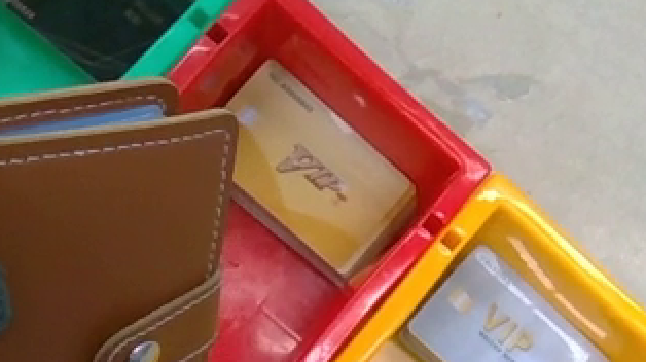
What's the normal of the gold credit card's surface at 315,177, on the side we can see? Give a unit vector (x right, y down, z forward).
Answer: x=0.10, y=-0.23, z=-0.97
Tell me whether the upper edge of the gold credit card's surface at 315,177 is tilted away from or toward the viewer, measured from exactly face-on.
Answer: Away
